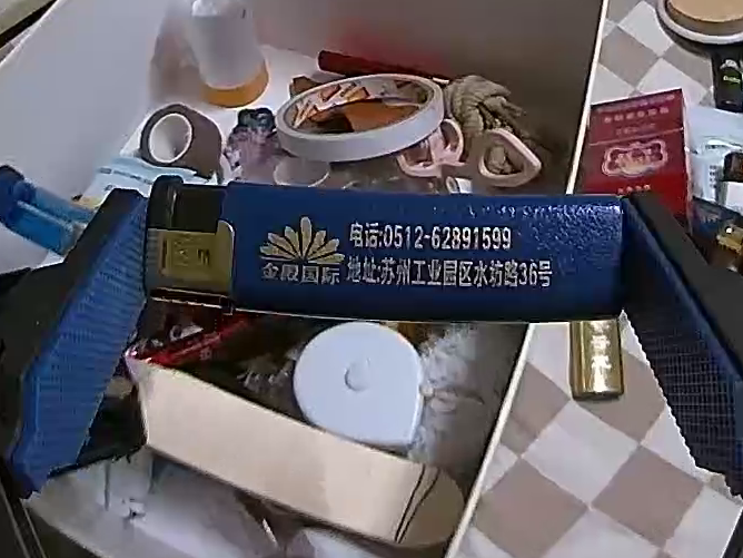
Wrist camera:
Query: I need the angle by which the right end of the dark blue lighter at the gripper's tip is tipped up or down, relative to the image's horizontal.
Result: down by 4°
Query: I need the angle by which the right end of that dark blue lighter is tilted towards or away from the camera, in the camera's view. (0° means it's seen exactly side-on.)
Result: towards the camera by 1°
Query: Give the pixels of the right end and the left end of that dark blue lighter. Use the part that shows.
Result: (624, 265) and (145, 232)
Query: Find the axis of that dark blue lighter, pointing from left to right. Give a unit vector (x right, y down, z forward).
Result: x=1.00, y=0.07, z=-0.03
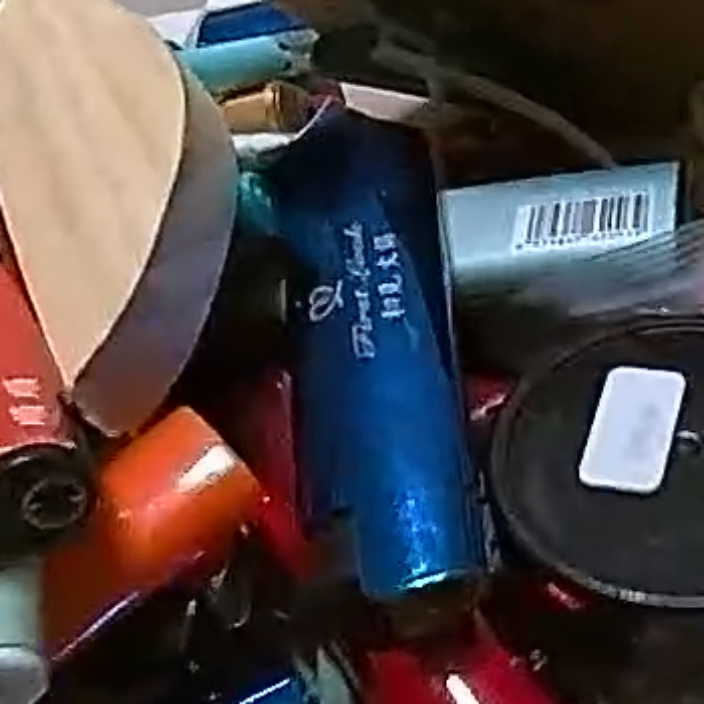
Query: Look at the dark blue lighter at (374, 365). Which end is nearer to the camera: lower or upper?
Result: the lower end
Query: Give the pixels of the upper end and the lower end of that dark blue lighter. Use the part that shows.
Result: (340, 103) and (408, 630)
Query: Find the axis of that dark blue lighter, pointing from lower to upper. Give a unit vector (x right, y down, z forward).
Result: x=-0.08, y=-0.73, z=0.68
